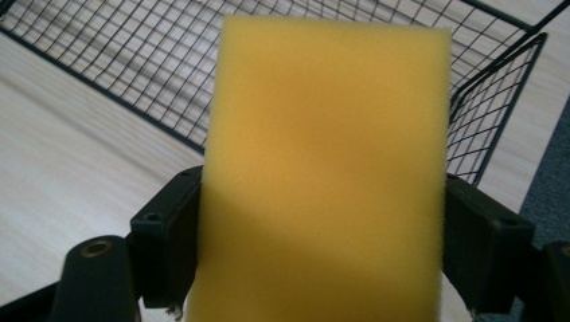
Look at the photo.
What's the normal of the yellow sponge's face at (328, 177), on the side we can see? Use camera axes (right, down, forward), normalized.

(-0.05, -0.07, -1.00)

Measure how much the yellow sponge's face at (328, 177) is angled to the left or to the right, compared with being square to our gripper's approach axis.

4 degrees left

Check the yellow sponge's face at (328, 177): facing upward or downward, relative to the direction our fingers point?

Up

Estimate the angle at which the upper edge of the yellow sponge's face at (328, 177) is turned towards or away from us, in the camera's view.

1 degree away

